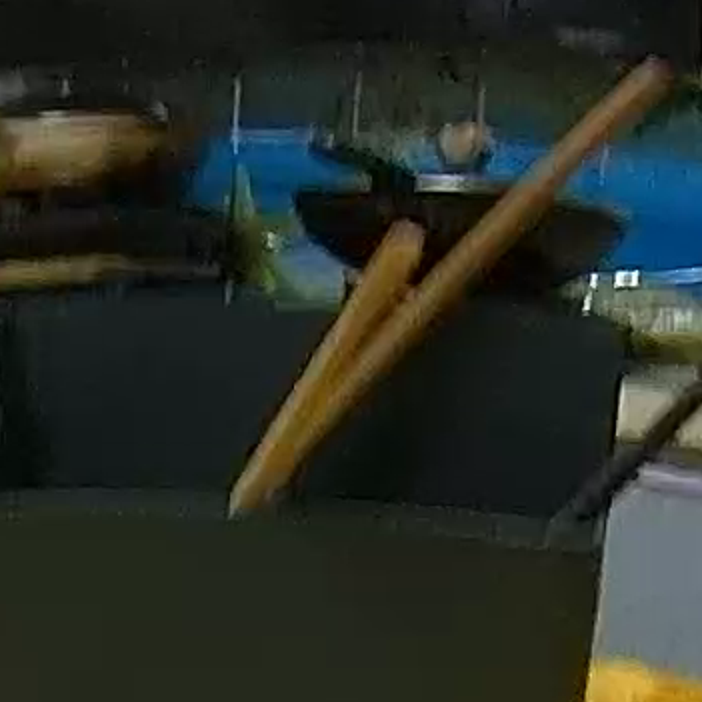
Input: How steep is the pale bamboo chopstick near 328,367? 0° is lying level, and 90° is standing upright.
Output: 54°.
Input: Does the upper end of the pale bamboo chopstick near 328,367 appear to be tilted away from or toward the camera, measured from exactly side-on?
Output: Toward.
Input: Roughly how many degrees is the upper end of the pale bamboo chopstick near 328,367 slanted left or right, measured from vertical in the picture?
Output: Right by 31°.
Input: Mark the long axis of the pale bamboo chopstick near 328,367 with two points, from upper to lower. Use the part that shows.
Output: 420,222 and 240,517
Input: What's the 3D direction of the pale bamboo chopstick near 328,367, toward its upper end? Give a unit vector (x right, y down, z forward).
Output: [0.44, -0.78, -0.45]
